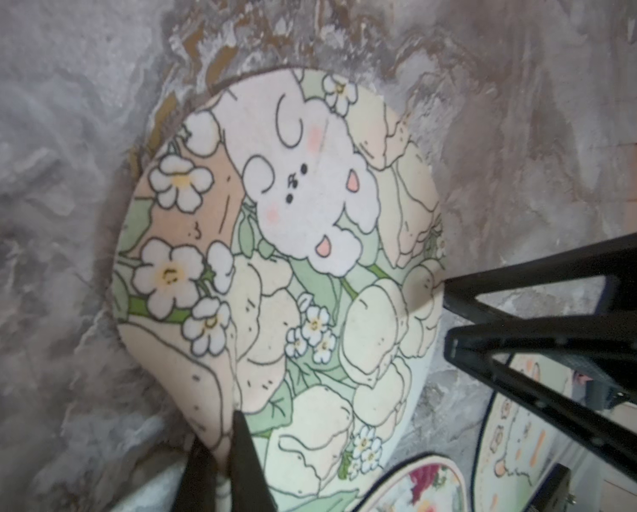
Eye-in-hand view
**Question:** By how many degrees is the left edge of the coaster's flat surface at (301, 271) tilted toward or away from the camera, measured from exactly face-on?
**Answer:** Toward by 43 deg

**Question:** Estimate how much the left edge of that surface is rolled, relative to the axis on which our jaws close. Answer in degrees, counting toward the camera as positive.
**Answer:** 27

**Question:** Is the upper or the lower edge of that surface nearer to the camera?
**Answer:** Upper

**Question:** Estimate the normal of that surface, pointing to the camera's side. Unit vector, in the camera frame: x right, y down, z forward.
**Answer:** [0.71, 0.12, -0.70]

